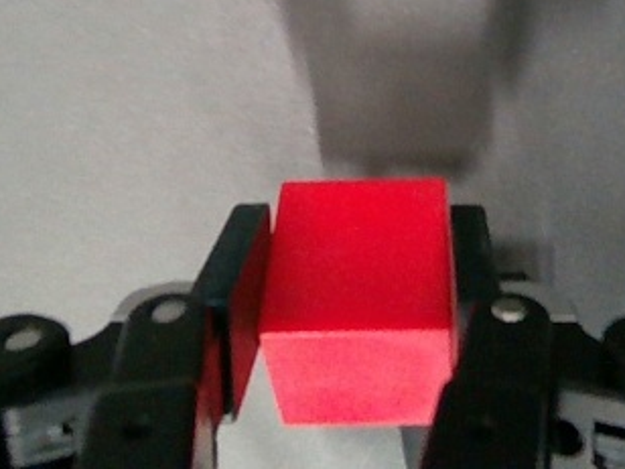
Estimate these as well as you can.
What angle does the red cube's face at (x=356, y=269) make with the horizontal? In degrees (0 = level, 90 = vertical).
85°
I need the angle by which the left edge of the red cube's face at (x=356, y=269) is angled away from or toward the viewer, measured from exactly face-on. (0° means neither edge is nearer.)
6° away from the viewer
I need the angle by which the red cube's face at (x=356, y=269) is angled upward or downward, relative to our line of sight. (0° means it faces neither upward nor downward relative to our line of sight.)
36° upward
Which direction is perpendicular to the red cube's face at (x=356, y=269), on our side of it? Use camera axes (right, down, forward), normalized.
[-0.12, -0.61, -0.78]
